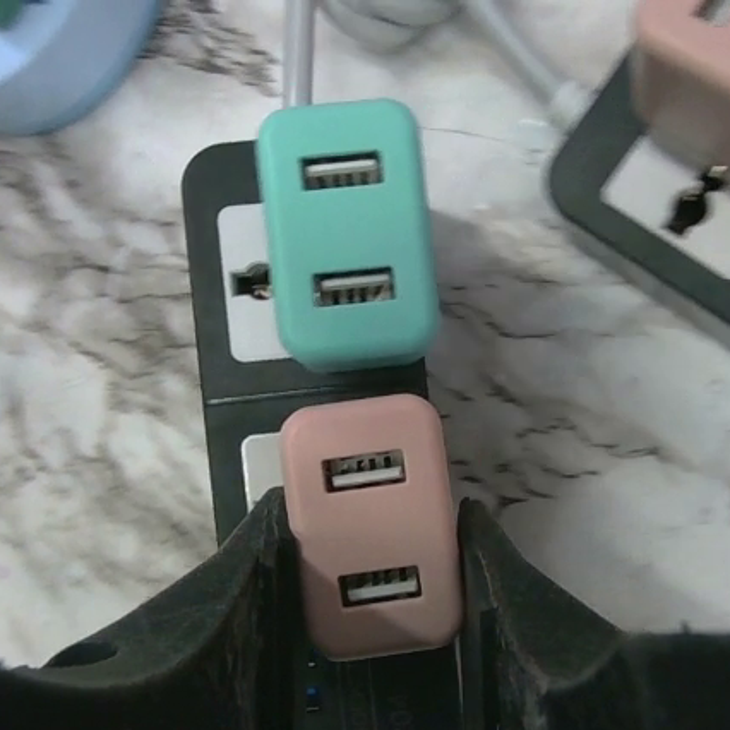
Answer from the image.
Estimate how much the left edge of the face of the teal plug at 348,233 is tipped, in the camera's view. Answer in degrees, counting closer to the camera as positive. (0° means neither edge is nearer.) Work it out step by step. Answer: Normal (right, down, forward): (-0.01, -0.04, -1.00)
Result: -2
